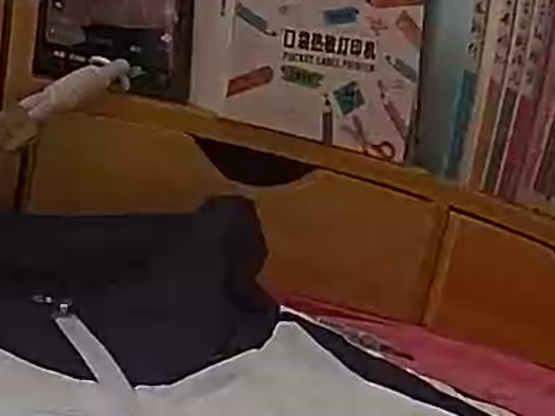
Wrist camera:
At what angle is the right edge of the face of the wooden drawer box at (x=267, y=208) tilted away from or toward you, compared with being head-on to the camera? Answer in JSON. {"direction": "away", "degrees": 28}
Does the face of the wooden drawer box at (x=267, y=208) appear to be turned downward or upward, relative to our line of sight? down
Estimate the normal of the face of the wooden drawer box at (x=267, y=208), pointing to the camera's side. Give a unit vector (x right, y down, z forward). [0.47, 0.21, -0.86]
